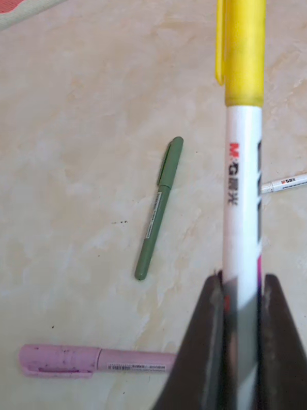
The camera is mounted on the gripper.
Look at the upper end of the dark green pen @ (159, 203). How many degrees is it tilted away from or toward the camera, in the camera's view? Away from the camera by 26°
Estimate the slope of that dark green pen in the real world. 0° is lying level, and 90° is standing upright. 1°
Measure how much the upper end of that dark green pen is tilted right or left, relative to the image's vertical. Right by 15°
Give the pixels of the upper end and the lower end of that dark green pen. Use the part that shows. (178, 136) and (139, 280)
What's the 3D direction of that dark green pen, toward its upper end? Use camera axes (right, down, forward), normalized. [0.24, -0.88, 0.41]
